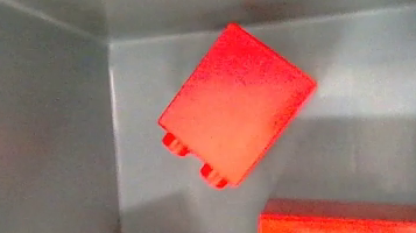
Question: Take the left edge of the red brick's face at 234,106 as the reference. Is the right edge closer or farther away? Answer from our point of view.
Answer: closer

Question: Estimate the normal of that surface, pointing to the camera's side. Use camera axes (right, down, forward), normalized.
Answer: [-0.22, -0.01, -0.98]

